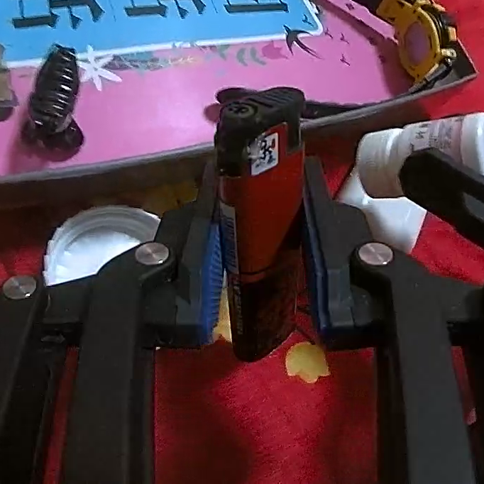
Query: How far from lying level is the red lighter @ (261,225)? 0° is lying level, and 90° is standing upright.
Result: 45°
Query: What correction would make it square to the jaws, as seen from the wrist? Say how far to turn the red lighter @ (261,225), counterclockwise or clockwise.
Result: turn it 1° clockwise
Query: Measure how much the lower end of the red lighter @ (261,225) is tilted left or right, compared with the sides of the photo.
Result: 1° right
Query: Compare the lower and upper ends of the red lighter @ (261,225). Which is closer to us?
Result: upper
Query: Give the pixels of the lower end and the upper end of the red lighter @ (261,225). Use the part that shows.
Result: (264,360) and (258,87)
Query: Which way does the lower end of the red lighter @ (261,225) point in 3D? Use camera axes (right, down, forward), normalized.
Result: [0.04, 0.78, 0.62]
